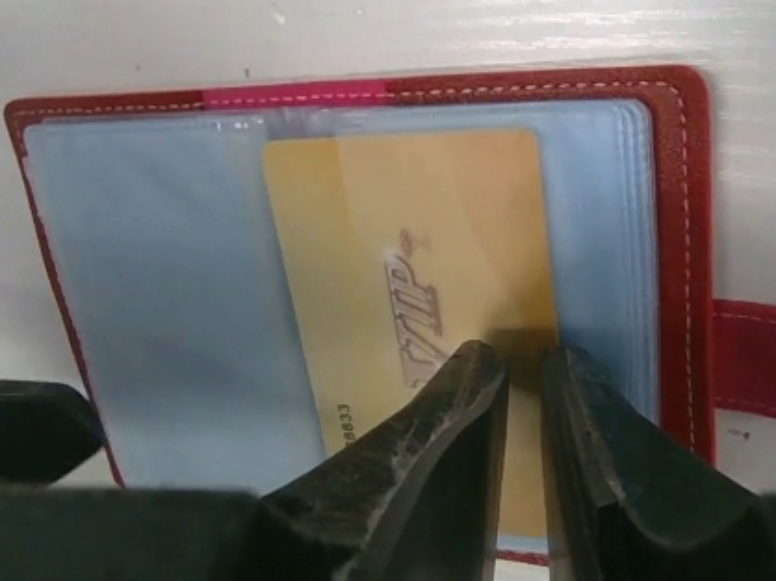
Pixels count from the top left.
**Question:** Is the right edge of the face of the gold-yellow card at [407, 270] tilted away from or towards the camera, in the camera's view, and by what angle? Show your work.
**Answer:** Normal (right, down, forward): (-0.50, 0.33, -0.80)
Result: towards the camera by 31°

